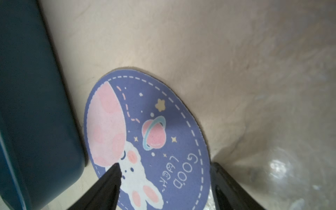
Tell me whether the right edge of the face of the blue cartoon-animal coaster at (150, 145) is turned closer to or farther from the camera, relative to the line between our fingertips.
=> Closer to the camera
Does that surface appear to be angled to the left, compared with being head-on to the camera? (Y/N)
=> Y
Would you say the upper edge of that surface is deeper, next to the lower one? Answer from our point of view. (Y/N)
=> N
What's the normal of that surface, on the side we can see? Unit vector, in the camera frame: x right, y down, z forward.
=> [-0.44, 0.19, -0.88]
